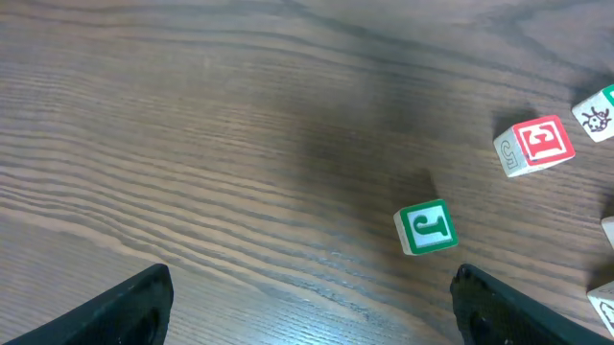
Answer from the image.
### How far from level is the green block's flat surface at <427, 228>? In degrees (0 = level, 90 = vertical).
1 degree

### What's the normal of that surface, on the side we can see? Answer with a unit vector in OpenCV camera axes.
(-0.15, -0.23, -0.96)

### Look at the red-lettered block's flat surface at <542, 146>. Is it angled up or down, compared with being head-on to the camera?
up

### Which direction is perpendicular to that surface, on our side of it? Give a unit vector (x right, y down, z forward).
(-0.15, -0.23, -0.96)

